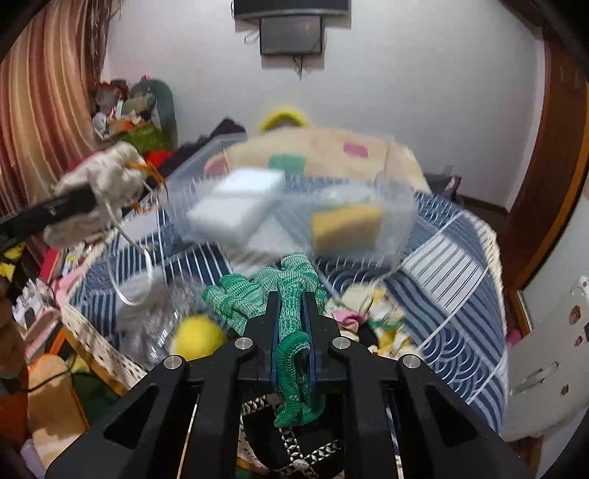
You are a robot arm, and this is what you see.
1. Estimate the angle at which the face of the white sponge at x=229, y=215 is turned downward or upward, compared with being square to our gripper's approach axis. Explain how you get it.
Normal (right, down, forward): [-0.23, 0.74, -0.63]
Fingers: [-0.03, -0.23, 0.97]
Result: down by 37 degrees
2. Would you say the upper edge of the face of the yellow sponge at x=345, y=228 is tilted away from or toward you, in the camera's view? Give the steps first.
Normal (right, down, forward): [-0.25, 0.75, -0.62]
Result: toward
